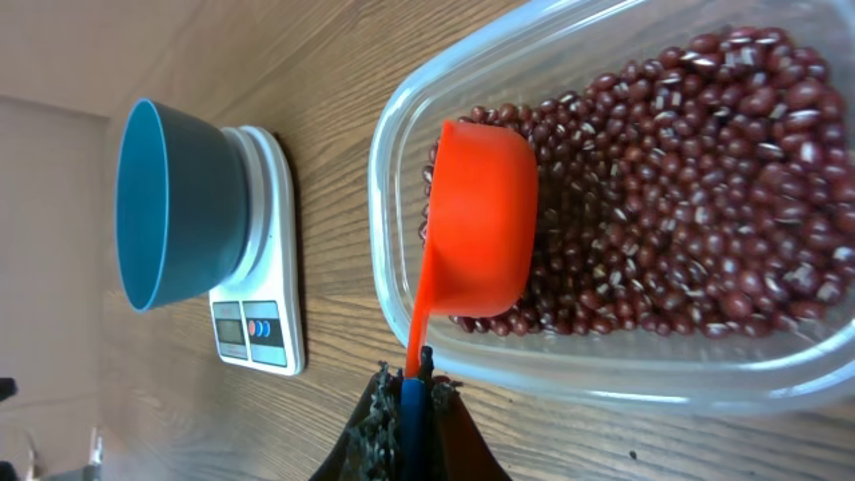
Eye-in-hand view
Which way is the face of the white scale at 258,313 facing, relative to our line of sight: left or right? left
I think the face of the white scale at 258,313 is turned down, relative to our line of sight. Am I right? yes
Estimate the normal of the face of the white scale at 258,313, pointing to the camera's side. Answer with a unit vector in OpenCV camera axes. (-0.67, 0.08, -0.74)
